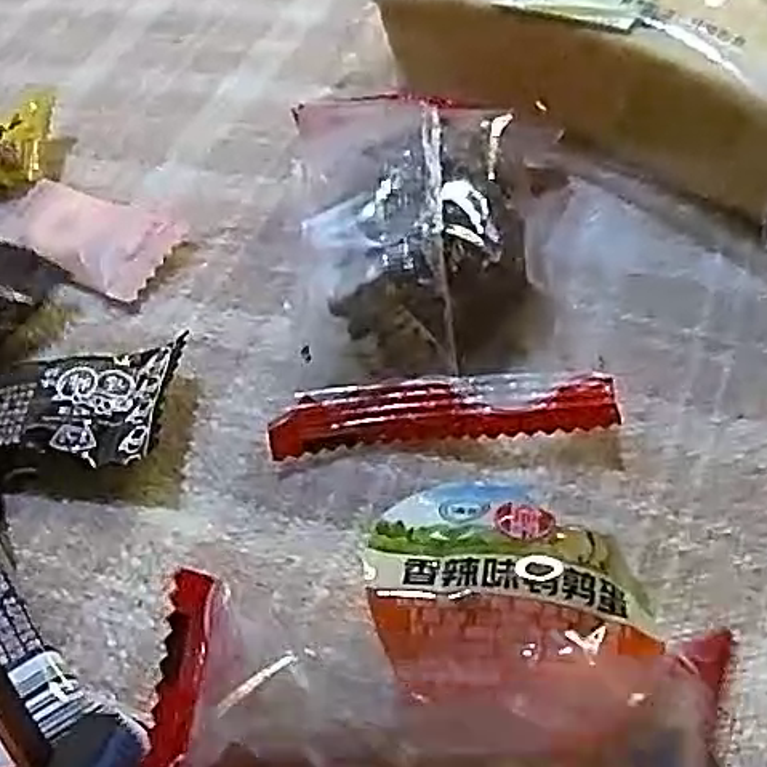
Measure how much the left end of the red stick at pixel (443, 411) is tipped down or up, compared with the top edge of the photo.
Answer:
4° down
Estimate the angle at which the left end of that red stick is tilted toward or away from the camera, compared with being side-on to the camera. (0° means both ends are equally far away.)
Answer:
6° away from the camera
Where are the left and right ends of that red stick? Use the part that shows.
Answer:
(266, 424) and (621, 400)
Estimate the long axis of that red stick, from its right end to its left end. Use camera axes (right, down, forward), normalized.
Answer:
(-0.98, 0.08, 0.16)
